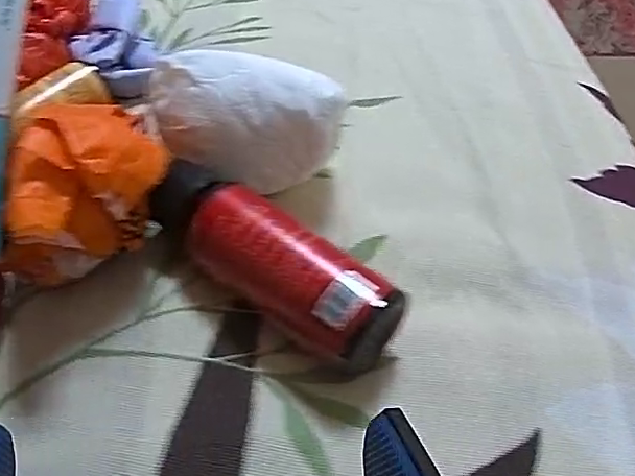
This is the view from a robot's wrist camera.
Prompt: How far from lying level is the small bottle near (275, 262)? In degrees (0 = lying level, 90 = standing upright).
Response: 0°

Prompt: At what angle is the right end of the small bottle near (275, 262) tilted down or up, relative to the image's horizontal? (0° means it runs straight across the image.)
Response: down by 37°

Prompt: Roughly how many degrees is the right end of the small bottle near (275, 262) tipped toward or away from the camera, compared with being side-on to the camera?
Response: toward the camera by 27°

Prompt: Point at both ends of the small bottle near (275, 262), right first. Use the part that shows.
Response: (387, 348) and (160, 179)

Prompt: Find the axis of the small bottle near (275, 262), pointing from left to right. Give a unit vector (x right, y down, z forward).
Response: (0.75, 0.52, -0.41)

